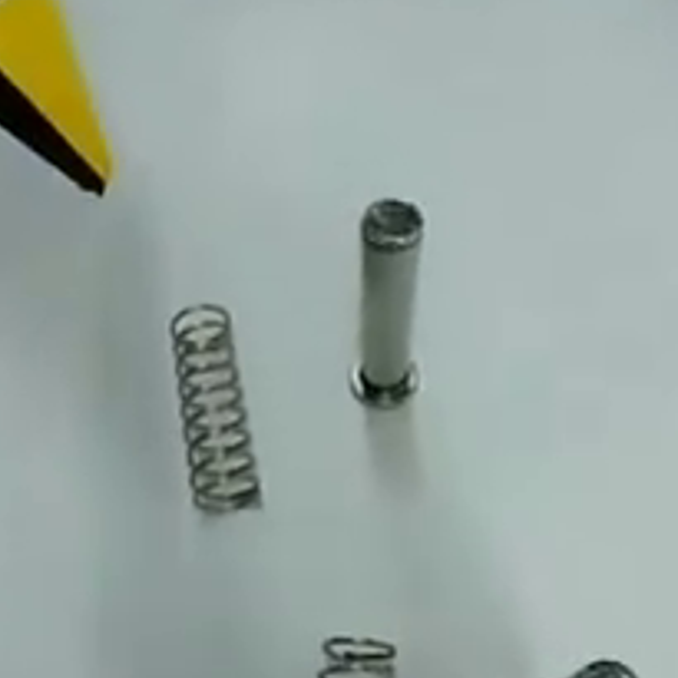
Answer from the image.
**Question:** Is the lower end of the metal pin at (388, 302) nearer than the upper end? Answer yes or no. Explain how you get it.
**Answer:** Ends: lower (384, 406); upper (391, 199)
Axis, upper to lower (right, down, forward): x=0.04, y=0.57, z=0.82
Result: No

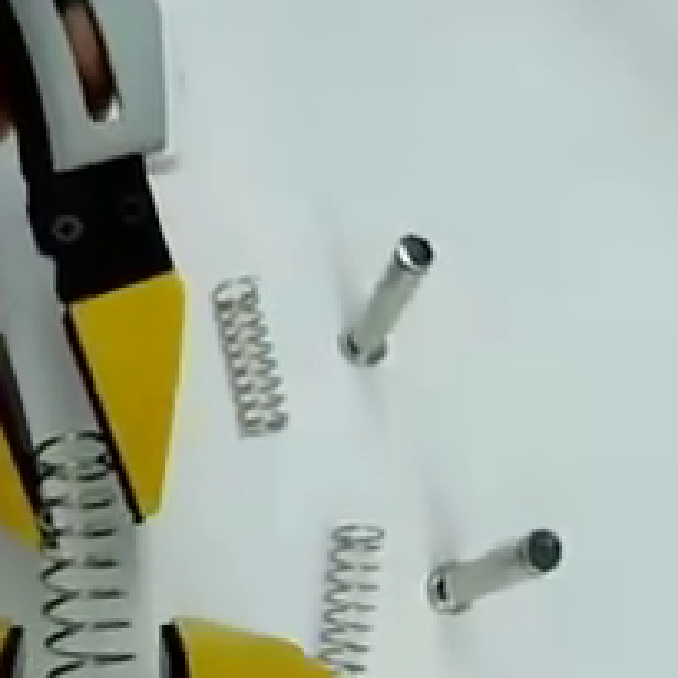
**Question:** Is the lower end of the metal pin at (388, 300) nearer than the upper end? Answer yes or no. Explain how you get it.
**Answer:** Ends: lower (352, 362); upper (422, 238)
Axis, upper to lower (right, down, forward): x=-0.25, y=0.46, z=0.85
Result: No

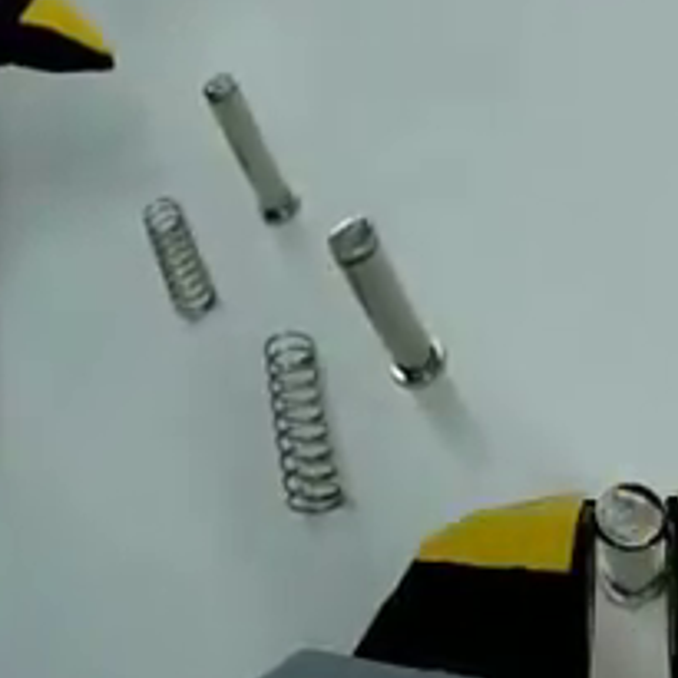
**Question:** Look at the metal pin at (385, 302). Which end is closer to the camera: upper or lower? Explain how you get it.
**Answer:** Ends: upper (342, 223); lower (429, 380)
Axis, lower to upper (right, down, forward): x=-0.37, y=-0.53, z=-0.77
Result: Upper

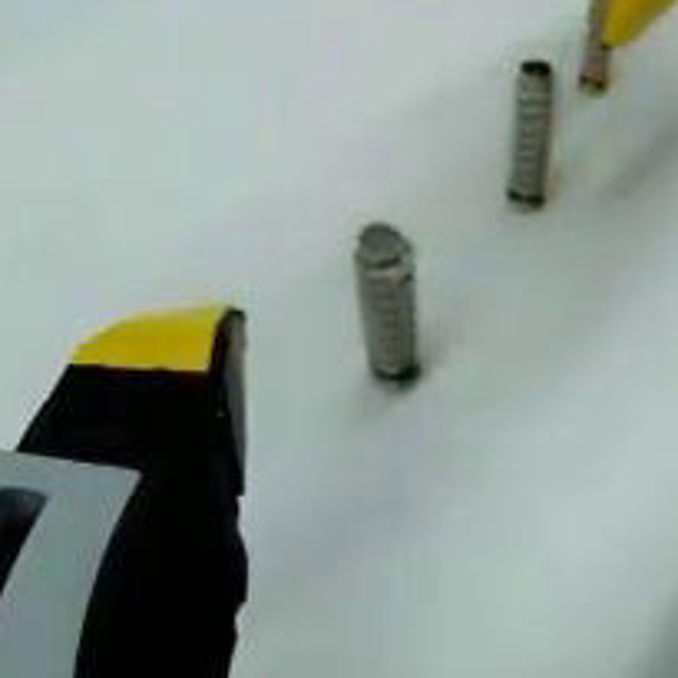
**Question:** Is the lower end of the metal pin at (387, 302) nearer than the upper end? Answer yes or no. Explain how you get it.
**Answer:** Ends: lower (396, 382); upper (380, 222)
Axis, upper to lower (right, down, forward): x=0.10, y=0.59, z=0.80
Result: No

